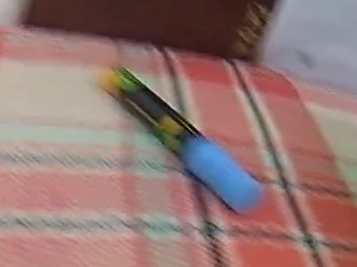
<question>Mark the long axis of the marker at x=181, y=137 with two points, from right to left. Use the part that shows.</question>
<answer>x=254, y=207 and x=106, y=70</answer>
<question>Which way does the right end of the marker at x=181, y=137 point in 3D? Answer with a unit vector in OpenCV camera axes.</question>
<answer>(0.50, 0.49, -0.71)</answer>
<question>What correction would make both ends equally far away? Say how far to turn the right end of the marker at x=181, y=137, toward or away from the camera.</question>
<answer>turn it away from the camera by 47 degrees</answer>
